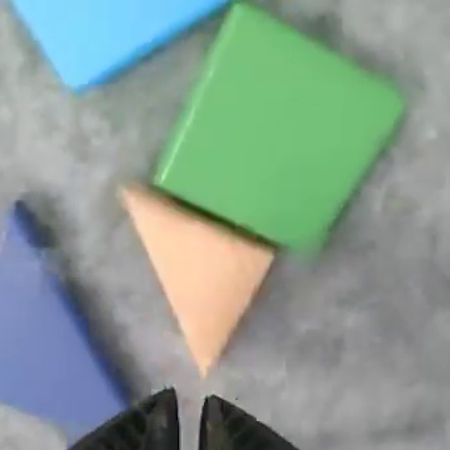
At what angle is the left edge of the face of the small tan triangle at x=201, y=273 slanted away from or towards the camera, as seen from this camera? away by 3°
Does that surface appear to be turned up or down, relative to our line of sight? down
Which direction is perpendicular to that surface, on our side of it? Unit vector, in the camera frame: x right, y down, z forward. [-0.01, 0.35, -0.94]
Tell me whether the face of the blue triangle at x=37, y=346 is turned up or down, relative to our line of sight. down
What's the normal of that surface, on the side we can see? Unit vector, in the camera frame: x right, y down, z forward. [0.01, 0.31, -0.95]
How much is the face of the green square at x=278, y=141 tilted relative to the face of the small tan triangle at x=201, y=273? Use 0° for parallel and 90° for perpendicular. 2°
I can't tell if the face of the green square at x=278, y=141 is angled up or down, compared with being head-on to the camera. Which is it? down
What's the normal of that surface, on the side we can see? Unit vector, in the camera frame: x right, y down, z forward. [0.01, 0.33, -0.94]
